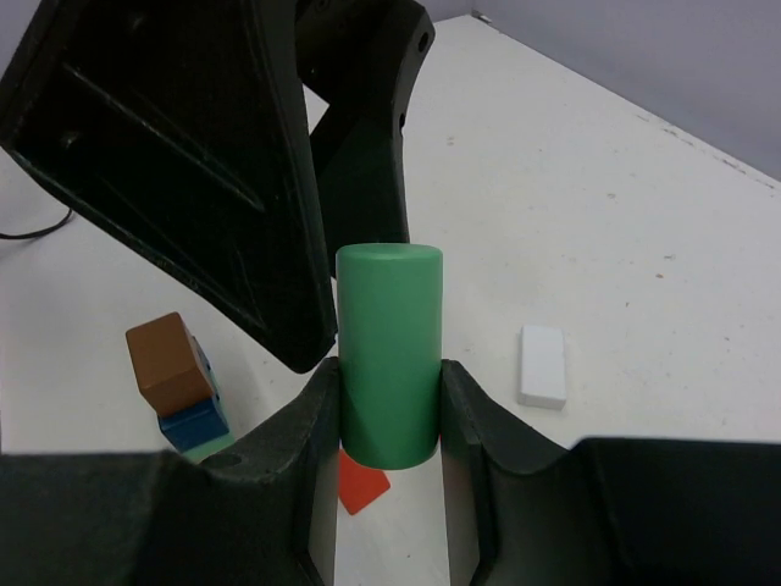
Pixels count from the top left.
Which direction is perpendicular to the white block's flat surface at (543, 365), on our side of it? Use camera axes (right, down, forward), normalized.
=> (0.03, -0.72, -0.69)
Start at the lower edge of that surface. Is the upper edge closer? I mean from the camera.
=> No.
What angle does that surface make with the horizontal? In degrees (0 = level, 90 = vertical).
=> 5°.
